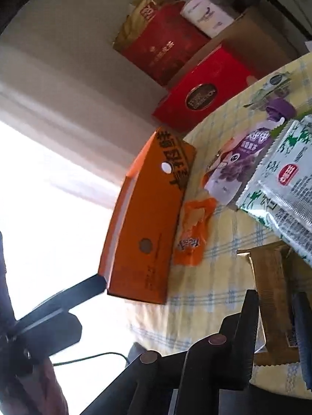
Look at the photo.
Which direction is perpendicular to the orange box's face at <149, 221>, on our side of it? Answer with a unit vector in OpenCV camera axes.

(0.43, -0.31, -0.85)

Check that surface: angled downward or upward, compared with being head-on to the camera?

upward

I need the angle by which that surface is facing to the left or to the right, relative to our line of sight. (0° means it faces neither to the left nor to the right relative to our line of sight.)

24 degrees to the right

